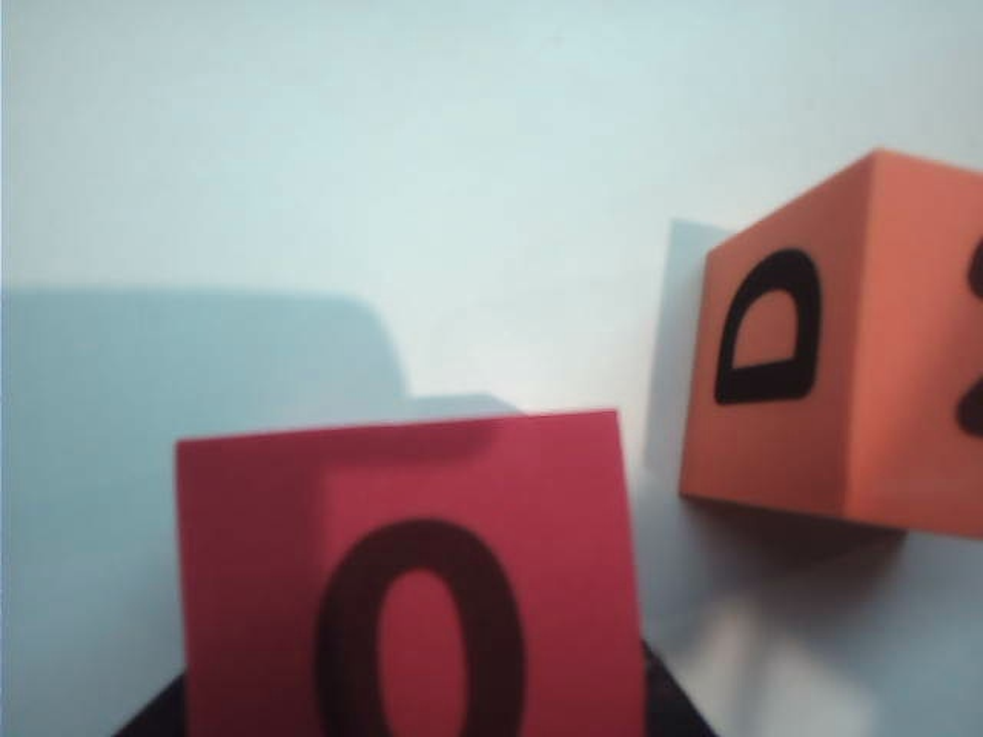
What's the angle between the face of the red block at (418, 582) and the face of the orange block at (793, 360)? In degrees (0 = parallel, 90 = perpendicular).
87 degrees
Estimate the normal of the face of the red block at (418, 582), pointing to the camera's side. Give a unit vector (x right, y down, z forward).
[0.11, -0.09, -0.99]
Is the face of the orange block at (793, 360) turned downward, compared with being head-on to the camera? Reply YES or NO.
NO
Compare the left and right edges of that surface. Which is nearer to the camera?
right
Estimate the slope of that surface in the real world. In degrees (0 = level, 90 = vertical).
89 degrees
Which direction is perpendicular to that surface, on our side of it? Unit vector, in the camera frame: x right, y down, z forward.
[-0.98, -0.16, -0.15]
